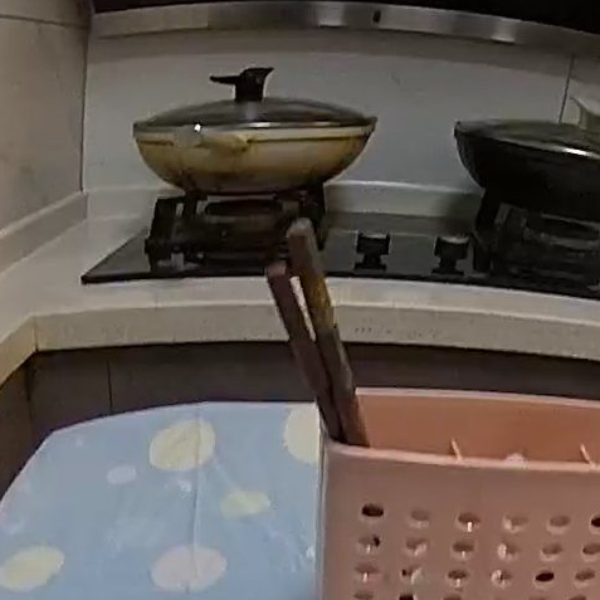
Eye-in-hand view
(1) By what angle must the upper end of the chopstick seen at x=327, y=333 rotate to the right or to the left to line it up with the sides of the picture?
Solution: Turn it 16° right
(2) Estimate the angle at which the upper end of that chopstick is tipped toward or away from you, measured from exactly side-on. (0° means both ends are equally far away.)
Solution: 22° toward
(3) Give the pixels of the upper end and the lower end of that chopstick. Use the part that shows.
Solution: x=294, y=220 and x=360, y=447
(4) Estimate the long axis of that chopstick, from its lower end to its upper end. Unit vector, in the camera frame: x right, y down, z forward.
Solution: [-0.28, -0.91, -0.31]
